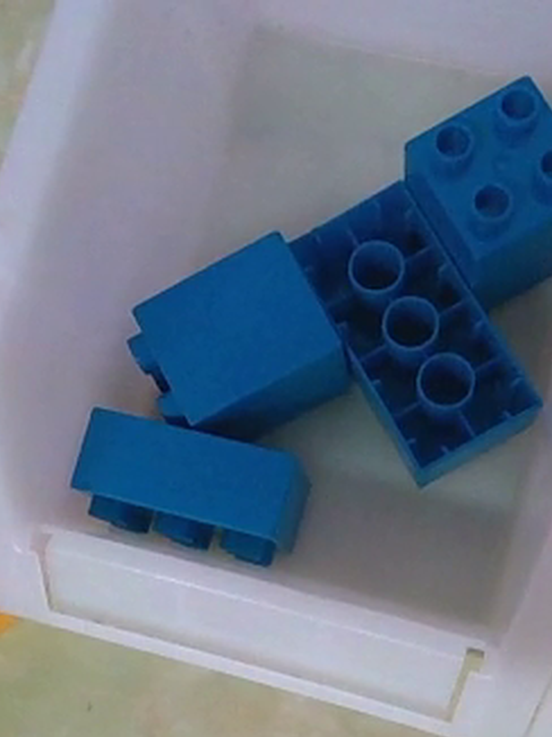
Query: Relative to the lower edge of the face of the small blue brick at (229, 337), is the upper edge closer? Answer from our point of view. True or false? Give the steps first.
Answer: Normal (right, down, forward): x=-0.17, y=-0.31, z=-0.94
Result: False.
